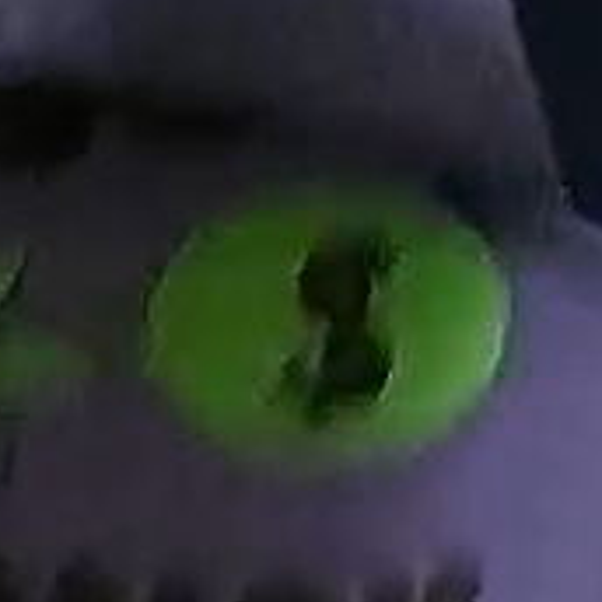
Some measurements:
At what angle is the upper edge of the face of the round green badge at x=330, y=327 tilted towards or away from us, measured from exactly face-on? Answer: towards us by 4°
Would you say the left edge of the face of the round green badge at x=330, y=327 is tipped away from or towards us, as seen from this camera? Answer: towards us
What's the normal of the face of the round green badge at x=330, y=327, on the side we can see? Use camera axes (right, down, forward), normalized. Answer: x=0.48, y=0.06, z=-0.87
